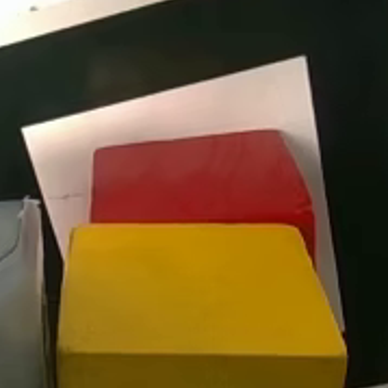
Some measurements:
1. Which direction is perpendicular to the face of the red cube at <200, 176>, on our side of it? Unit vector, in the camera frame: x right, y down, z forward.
x=-0.04, y=-0.90, z=-0.43
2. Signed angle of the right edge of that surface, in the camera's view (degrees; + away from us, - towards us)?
-5
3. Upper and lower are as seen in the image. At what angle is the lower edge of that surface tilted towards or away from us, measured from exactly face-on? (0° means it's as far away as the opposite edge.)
66° towards
